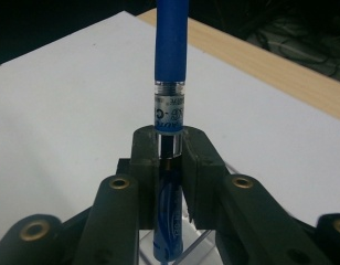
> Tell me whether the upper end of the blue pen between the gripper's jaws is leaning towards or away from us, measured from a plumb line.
away
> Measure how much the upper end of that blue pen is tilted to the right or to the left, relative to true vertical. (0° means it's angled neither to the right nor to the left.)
left by 2°
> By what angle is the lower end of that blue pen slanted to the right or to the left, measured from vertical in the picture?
0°
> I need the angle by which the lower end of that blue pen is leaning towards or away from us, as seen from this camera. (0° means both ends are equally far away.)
away by 15°
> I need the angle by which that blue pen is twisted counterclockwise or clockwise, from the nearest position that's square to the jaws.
CCW by 1°
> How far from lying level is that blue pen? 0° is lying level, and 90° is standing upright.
51°
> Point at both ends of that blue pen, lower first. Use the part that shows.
x=170, y=263 and x=170, y=0
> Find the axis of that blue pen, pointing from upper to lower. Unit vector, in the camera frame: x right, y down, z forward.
[0.00, 0.98, 0.20]
